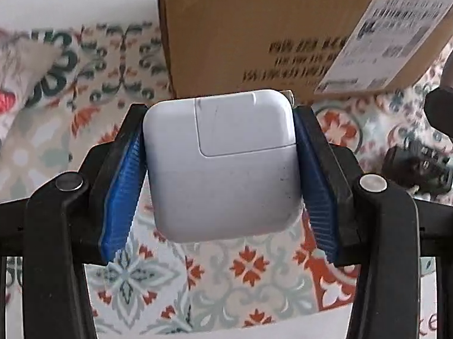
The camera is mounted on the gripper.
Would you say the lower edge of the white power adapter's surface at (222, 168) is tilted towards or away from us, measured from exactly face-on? away
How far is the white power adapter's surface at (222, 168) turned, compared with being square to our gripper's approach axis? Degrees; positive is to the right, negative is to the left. -2
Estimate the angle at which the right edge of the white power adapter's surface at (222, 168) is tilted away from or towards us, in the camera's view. 0°
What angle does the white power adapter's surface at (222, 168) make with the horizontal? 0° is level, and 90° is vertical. 25°
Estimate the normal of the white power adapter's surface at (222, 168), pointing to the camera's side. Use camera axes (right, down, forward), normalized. (0.00, 0.15, -0.99)
